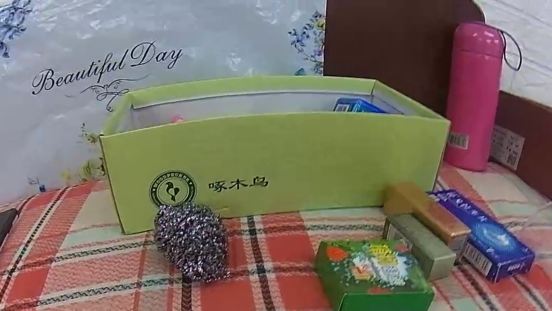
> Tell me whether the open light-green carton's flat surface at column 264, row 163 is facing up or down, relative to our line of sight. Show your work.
Normal (right, down, forward): (0.21, 0.39, -0.90)
Result: down
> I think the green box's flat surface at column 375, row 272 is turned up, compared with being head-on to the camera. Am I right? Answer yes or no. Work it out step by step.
Normal (right, down, forward): (0.05, -0.94, -0.34)
Result: yes
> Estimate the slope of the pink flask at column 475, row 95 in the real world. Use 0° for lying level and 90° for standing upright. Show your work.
Ends: upper column 482, row 21; lower column 464, row 169
Axis, lower to upper (right, down, forward): (-0.03, -0.97, -0.24)
Up: (0.03, -0.93, -0.36)
Result: 82°
